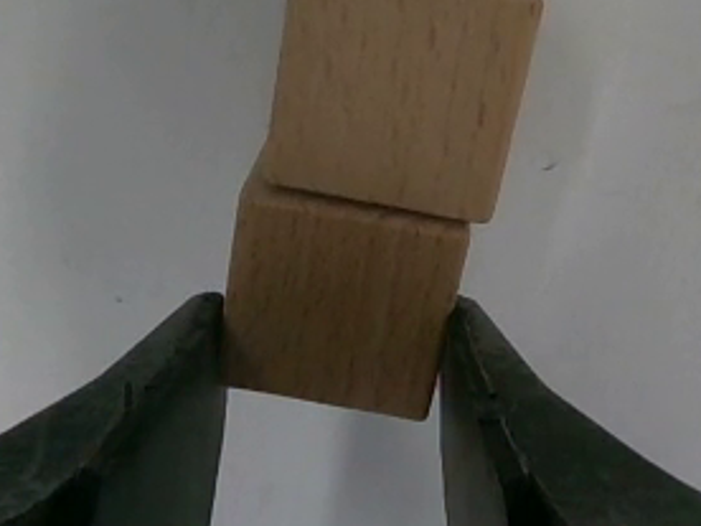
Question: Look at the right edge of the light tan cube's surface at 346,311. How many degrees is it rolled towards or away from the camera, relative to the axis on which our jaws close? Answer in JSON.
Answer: {"direction": "towards", "degrees": 2}

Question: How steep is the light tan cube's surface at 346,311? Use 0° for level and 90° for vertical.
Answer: 1°

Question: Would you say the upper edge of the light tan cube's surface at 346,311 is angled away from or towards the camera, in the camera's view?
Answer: towards

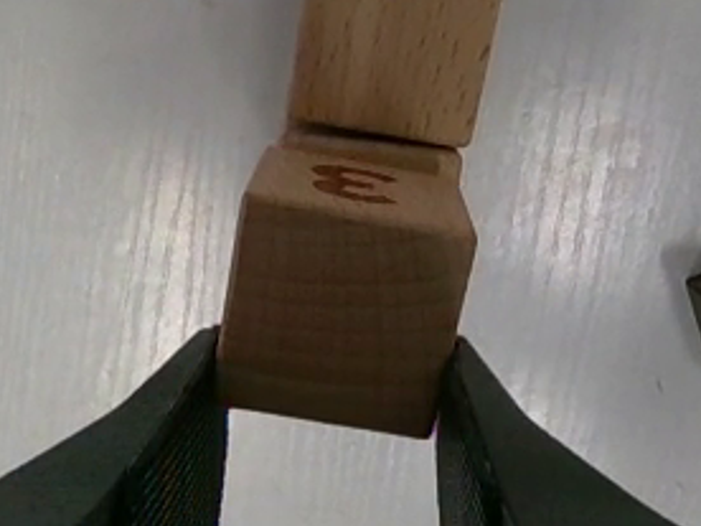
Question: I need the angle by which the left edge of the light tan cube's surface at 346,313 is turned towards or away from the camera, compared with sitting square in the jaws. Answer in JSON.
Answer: {"direction": "towards", "degrees": 1}

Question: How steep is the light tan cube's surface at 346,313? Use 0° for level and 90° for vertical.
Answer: 4°

